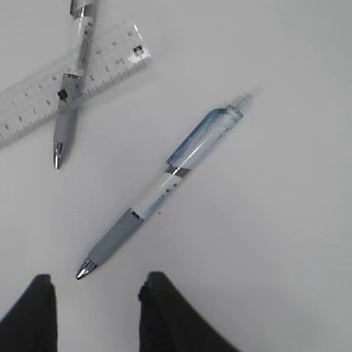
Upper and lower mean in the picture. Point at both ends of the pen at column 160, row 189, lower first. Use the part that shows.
column 78, row 279 and column 247, row 92
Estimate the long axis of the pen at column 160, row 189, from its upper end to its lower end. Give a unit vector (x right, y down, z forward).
(-0.66, 0.75, -0.03)
